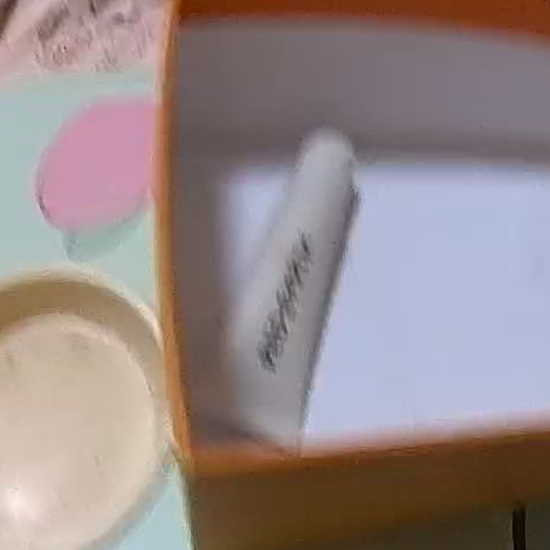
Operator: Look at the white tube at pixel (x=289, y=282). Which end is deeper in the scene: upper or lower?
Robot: Upper
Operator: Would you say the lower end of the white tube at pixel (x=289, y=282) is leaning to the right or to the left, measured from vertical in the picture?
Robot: Left
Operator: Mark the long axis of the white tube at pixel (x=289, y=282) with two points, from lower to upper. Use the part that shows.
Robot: (x=247, y=435) and (x=342, y=133)
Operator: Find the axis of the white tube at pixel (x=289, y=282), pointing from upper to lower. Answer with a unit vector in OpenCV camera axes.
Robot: (-0.25, 0.80, -0.54)
